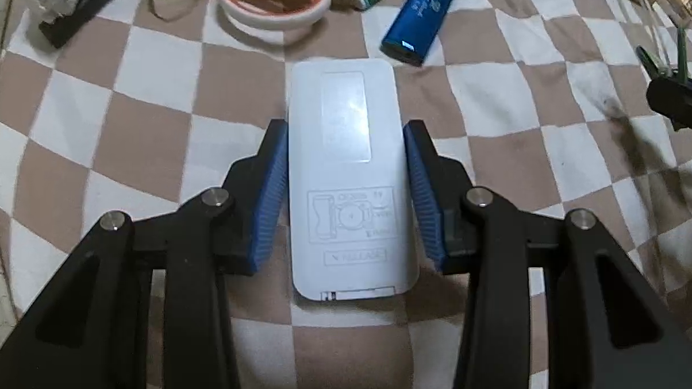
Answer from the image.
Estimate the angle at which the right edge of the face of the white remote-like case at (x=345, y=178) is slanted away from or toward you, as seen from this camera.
2 degrees away from me
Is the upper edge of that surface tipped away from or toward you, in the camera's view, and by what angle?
10 degrees away from me
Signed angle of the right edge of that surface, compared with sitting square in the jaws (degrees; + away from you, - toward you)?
1
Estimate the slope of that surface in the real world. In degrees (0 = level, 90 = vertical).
6 degrees
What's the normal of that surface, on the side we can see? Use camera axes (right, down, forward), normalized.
x=0.04, y=-0.13, z=-0.99
